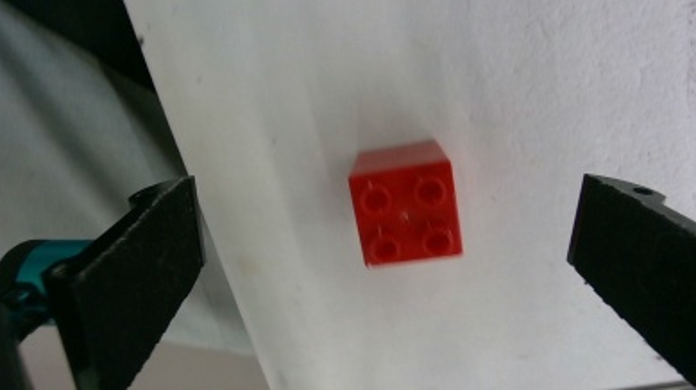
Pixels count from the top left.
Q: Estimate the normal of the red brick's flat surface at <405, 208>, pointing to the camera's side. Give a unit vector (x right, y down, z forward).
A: [-0.08, 0.24, -0.97]
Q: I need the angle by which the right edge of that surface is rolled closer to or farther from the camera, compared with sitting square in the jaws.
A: 6 degrees closer to the camera.
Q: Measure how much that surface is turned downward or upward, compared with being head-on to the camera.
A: 16 degrees downward.
